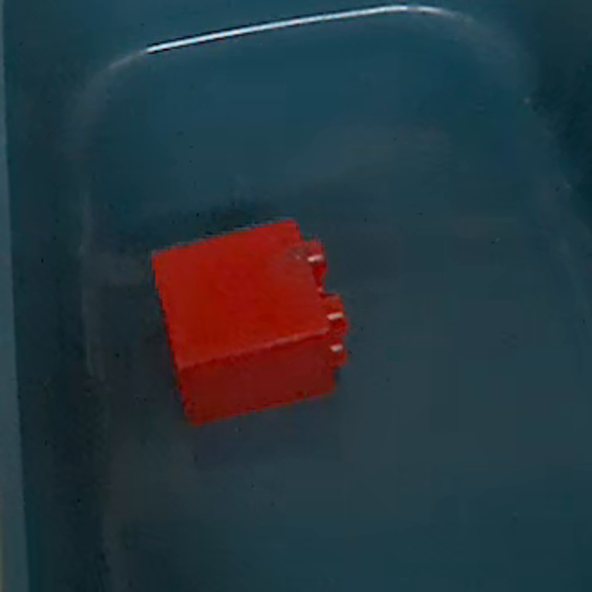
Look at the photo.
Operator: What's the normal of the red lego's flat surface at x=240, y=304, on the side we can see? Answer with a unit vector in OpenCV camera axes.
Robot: (0.00, -0.48, -0.88)
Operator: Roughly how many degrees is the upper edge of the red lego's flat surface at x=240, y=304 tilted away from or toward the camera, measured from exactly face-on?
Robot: Away from the camera by 28°
